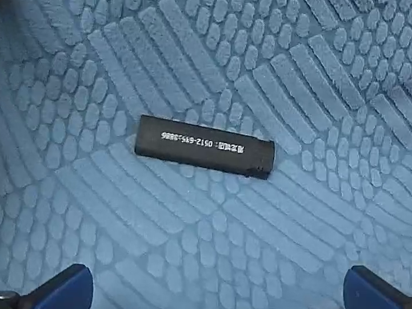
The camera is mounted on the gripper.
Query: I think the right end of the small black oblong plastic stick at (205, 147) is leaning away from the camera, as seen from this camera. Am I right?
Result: yes
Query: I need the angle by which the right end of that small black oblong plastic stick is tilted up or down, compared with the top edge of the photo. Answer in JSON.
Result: {"direction": "down", "degrees": 11}
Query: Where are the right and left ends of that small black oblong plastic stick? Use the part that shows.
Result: (274, 161) and (136, 133)
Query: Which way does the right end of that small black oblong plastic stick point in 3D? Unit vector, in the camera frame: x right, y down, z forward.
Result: x=0.97, y=0.19, z=0.17
